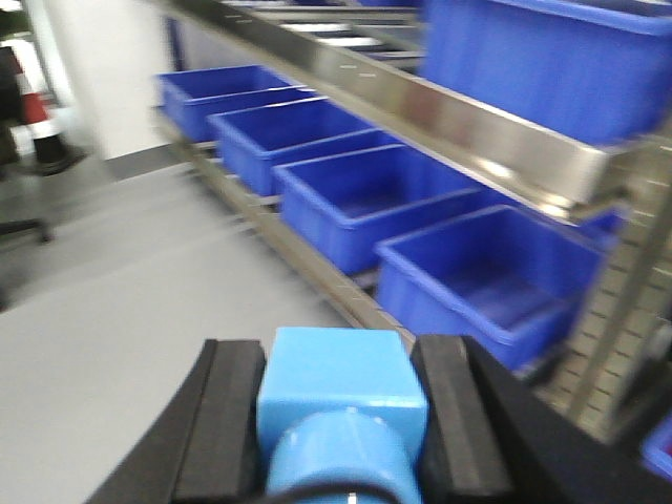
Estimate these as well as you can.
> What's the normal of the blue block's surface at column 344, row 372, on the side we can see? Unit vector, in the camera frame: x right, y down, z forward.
[0.07, -0.95, -0.32]
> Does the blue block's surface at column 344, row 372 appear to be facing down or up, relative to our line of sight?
up
